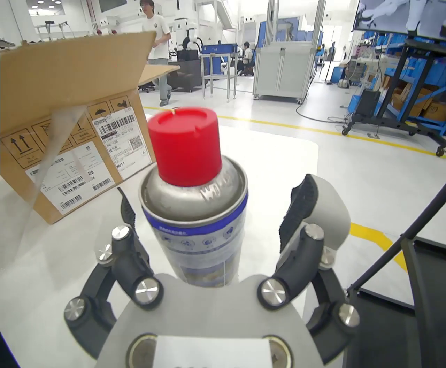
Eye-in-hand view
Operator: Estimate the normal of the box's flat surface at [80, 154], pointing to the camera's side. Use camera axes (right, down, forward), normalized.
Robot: x=0.82, y=0.39, z=-0.42
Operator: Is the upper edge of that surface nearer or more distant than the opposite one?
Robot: nearer
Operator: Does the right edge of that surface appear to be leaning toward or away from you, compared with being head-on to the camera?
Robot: away from me
